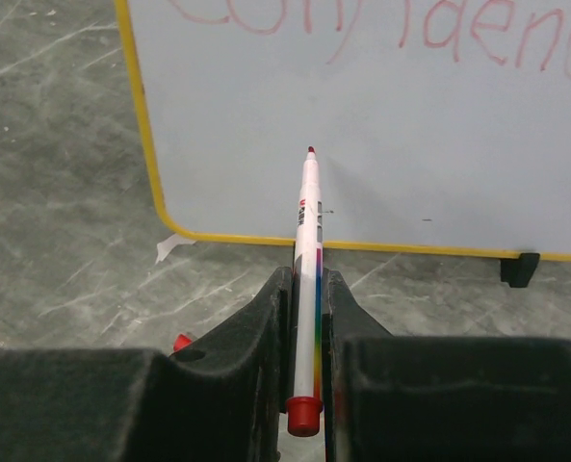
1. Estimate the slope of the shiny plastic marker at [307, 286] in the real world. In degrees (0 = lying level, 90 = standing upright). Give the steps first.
Ends: lower [303, 436]; upper [311, 147]
Axis, upper to lower (right, down, forward): [-0.06, 0.64, -0.76]
Up: [0.02, -0.23, -0.97]
Result: 37°.
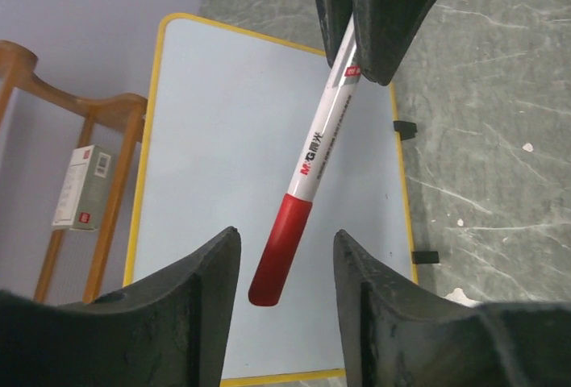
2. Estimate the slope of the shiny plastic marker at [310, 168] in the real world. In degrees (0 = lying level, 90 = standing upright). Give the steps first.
Ends: lower [260, 307]; upper [363, 21]
Axis, upper to lower (right, down, forward): [-0.33, 0.94, 0.11]
Up: [-0.54, -0.27, -0.80]
Result: 9°.
